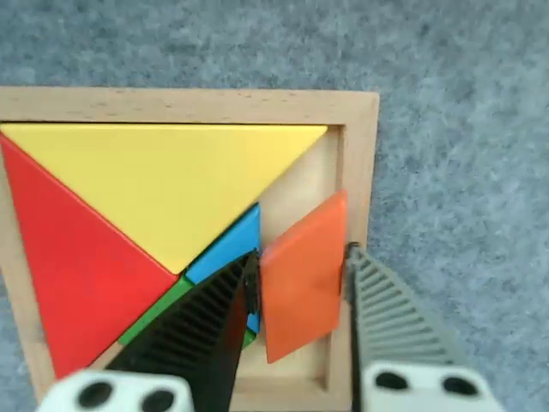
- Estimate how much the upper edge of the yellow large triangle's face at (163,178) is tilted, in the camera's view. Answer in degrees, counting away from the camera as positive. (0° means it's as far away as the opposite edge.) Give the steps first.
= Normal (right, down, forward): x=0.03, y=0.31, z=-0.95
Result: -15
